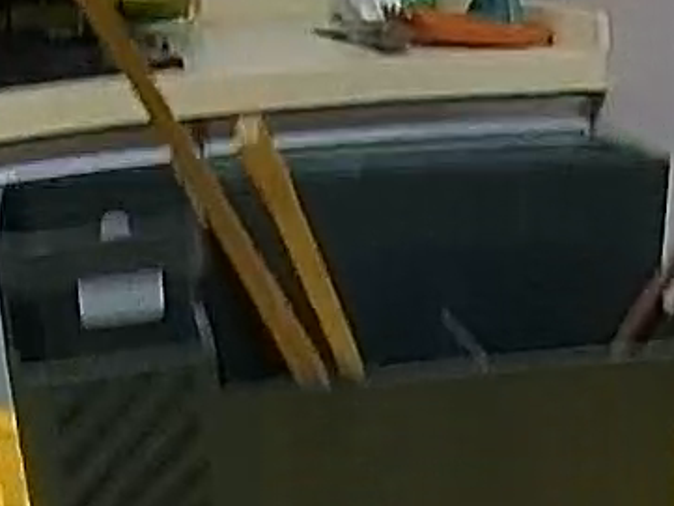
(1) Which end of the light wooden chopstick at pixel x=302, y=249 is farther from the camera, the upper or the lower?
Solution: the lower end
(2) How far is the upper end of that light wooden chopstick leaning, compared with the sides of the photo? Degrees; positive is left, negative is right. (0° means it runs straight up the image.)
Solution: 23
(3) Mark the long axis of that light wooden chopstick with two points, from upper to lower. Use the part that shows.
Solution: x=245, y=117 and x=359, y=381
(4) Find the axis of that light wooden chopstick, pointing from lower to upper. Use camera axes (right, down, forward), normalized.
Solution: (-0.28, -0.70, -0.66)
